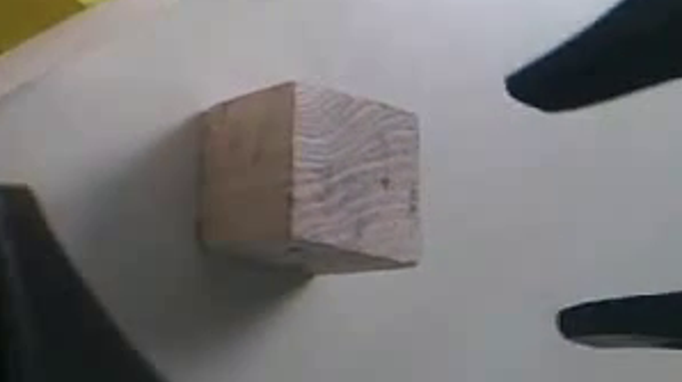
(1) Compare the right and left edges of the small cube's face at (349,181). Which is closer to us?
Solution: Left.
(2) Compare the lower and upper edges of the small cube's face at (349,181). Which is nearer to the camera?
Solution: Lower.
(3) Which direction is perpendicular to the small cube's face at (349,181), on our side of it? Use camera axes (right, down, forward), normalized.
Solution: [0.62, -0.13, -0.77]
